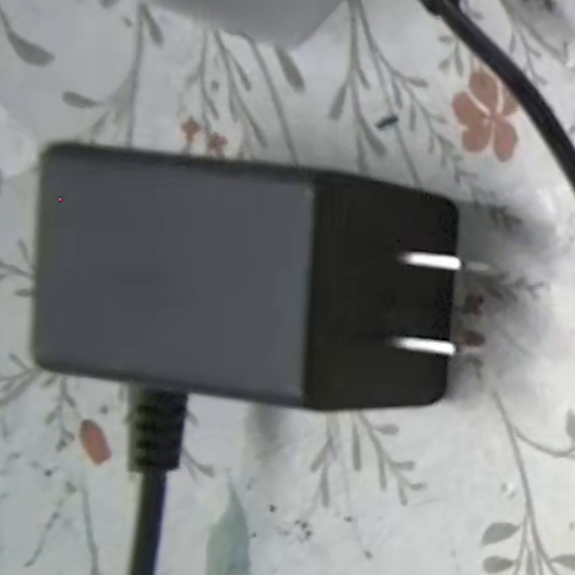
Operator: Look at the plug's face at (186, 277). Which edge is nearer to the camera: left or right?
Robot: Right
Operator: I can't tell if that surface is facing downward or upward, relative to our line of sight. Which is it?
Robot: Up
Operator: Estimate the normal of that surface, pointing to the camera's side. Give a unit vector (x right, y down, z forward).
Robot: [-0.76, -0.09, -0.65]
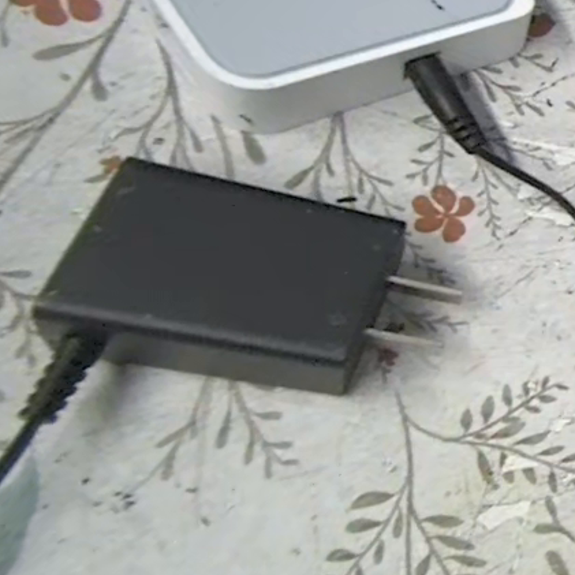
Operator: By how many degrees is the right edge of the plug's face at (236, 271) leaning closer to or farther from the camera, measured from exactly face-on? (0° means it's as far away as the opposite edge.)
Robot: Closer by 3 deg
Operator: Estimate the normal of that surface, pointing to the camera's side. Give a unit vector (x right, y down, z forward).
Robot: [-0.02, -0.39, -0.92]
